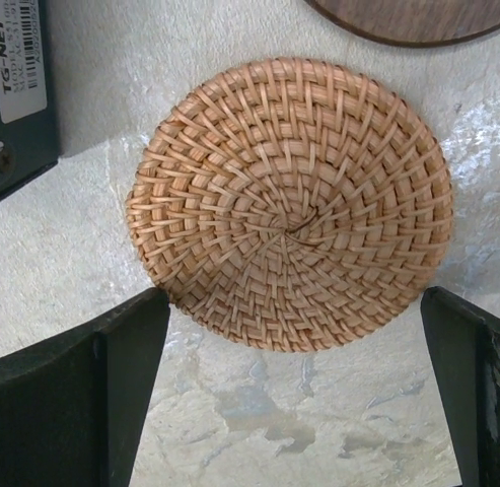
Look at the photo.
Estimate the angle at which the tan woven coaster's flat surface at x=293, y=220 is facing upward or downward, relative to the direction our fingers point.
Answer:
25° up
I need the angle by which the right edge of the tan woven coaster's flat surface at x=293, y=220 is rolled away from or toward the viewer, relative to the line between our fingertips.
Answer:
1° toward
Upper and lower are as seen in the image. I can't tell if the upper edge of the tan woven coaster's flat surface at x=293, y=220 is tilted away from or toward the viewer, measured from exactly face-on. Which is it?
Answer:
toward
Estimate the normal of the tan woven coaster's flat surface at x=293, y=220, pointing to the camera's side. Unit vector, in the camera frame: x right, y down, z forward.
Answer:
x=-0.12, y=0.44, z=-0.89
